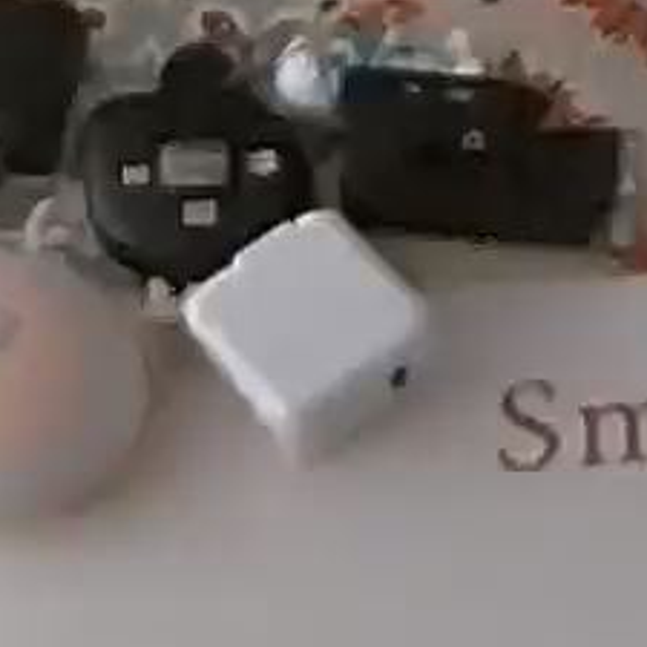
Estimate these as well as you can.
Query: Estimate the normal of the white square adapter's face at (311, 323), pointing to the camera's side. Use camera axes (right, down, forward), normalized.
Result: [-0.07, -0.34, -0.94]
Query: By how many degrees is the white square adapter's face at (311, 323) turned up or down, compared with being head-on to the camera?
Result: Up by 20 degrees
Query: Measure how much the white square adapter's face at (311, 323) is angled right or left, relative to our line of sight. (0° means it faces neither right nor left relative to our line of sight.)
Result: Left by 5 degrees
